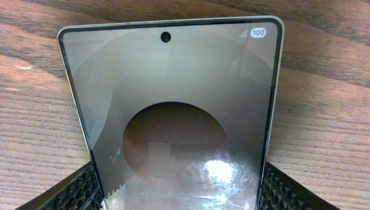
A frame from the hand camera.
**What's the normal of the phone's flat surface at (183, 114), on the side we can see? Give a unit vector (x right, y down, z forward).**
(-0.04, 0.37, -0.93)

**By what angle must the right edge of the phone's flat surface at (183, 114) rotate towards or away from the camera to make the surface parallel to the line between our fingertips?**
Turn it away from the camera by 2 degrees.

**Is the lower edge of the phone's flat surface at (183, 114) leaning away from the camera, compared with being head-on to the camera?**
Yes.

